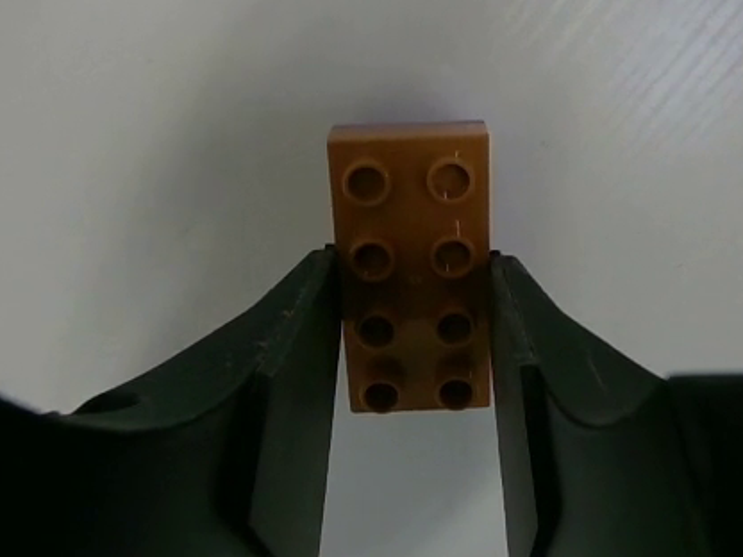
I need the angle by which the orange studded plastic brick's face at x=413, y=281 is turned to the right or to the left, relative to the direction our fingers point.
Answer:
right by 3 degrees
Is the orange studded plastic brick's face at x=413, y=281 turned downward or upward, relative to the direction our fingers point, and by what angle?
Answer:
up by 32 degrees
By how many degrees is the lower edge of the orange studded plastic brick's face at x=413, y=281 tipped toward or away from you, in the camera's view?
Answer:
away by 26 degrees
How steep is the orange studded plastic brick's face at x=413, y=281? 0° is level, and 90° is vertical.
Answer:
1 degree
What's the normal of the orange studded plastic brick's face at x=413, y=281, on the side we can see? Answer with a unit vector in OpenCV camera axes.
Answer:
[-0.05, 0.44, -0.90]
